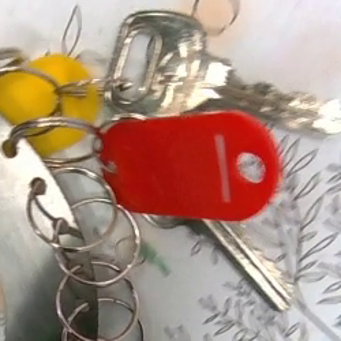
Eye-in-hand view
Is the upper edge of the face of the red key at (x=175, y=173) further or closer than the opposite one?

closer

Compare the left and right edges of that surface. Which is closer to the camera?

right

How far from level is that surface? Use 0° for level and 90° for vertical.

29 degrees

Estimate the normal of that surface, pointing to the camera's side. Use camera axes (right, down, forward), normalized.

[-0.55, 0.32, -0.77]

